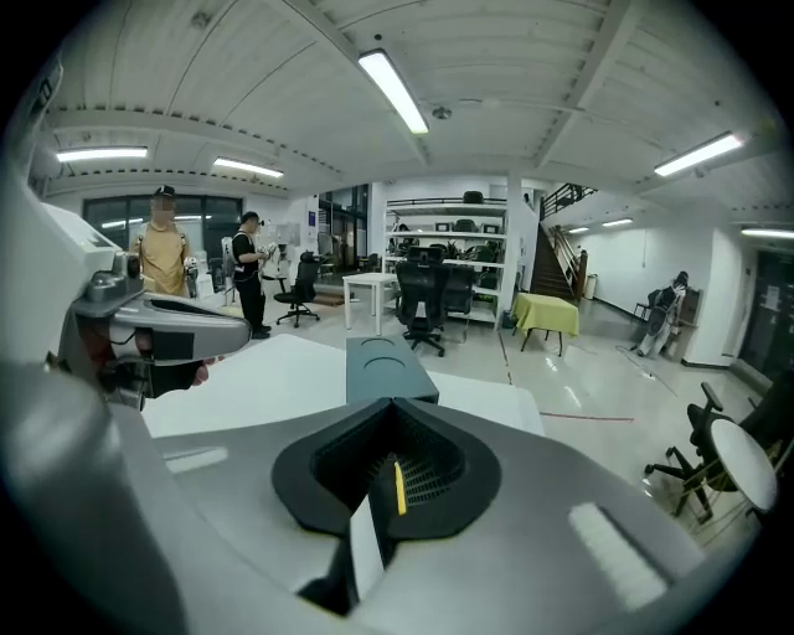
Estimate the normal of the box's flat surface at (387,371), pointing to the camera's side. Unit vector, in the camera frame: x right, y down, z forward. (0.04, -0.94, -0.33)
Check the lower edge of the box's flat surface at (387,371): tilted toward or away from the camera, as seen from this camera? Toward the camera.
